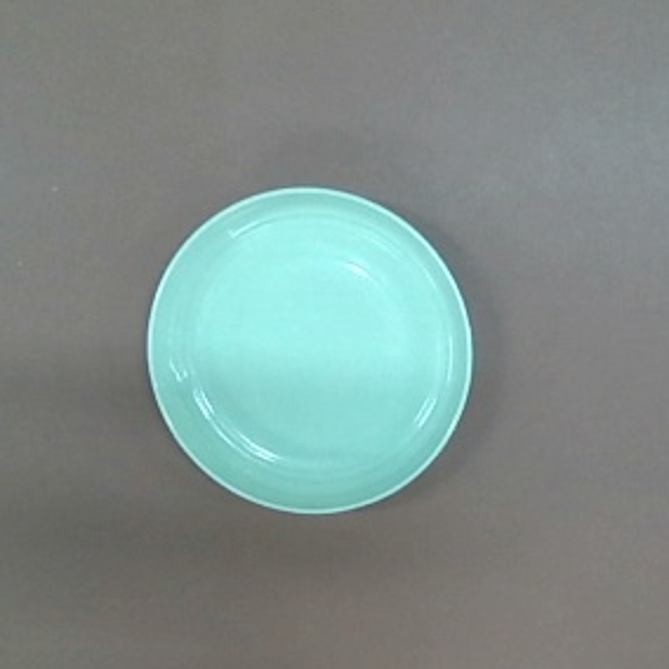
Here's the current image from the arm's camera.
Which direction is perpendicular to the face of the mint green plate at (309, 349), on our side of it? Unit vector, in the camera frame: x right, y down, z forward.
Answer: [-0.13, 0.07, -0.99]
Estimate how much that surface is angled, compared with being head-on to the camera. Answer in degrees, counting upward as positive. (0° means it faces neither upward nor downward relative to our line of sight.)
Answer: -5
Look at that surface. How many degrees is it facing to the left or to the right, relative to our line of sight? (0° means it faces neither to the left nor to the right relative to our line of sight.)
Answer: left by 9°
